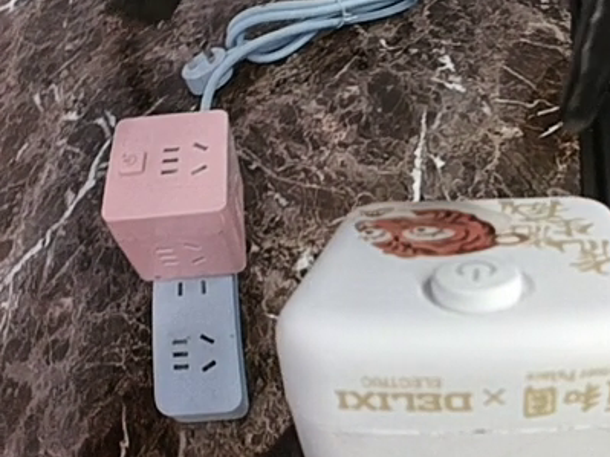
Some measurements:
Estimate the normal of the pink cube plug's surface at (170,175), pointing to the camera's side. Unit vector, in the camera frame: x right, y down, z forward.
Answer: (-0.05, -0.50, -0.86)
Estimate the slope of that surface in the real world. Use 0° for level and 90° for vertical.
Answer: 1°.
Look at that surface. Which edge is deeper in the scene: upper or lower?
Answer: The upper edge.
